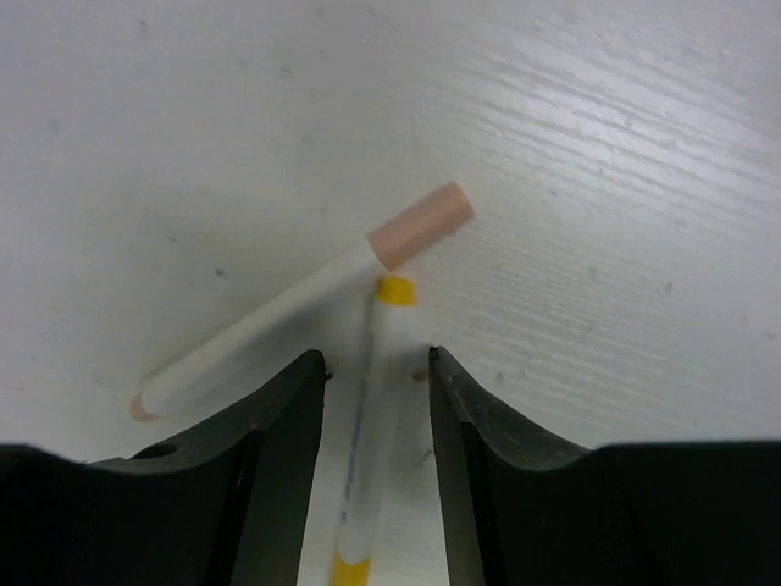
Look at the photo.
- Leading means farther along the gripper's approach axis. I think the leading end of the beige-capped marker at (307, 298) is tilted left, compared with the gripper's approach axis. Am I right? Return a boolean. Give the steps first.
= Ends: right (467, 198); left (128, 410)
Axis, left to right (right, down, forward): (0.85, -0.51, -0.13)
Fingers: (0.00, -0.76, 0.65)
Result: false
